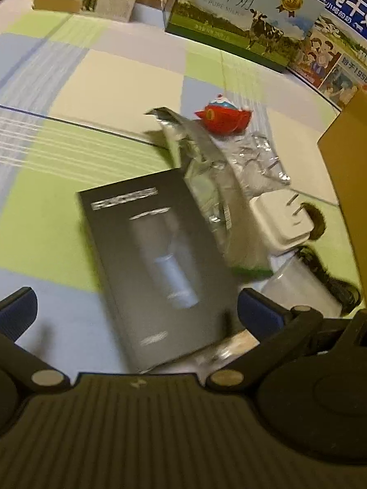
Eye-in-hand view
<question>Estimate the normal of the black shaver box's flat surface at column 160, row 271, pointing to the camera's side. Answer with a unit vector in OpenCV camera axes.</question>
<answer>(0.19, -0.43, -0.88)</answer>
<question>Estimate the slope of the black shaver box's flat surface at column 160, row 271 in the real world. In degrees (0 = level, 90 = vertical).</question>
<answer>12 degrees</answer>
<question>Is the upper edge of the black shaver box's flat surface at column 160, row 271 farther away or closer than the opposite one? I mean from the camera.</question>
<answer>farther away</answer>
